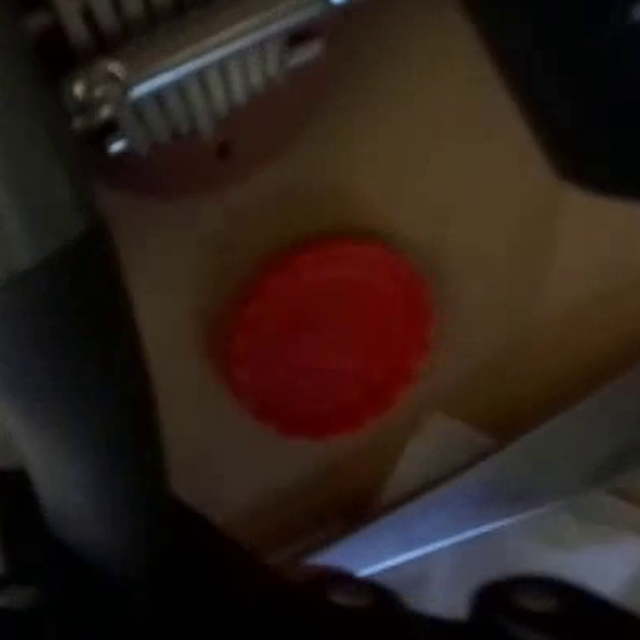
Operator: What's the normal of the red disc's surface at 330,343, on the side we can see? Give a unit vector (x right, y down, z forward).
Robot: [0.44, 0.29, -0.85]
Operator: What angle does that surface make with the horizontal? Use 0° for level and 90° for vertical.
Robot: 2 deg
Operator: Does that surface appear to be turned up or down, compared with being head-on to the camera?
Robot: down
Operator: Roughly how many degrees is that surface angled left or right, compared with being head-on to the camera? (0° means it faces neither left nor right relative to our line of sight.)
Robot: 28 deg right
